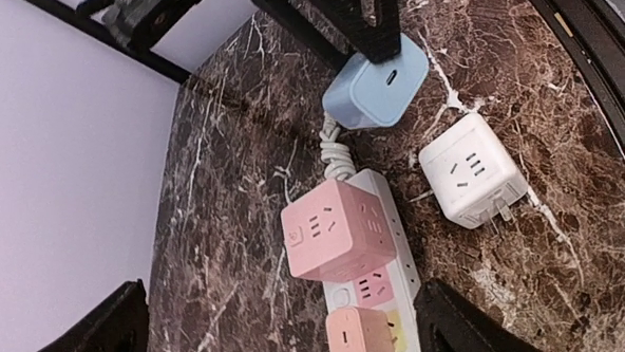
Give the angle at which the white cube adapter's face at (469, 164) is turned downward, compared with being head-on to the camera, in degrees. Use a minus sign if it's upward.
-18
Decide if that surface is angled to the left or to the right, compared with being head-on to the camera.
Left
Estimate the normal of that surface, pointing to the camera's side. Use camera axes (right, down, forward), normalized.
[-0.67, -0.28, -0.69]
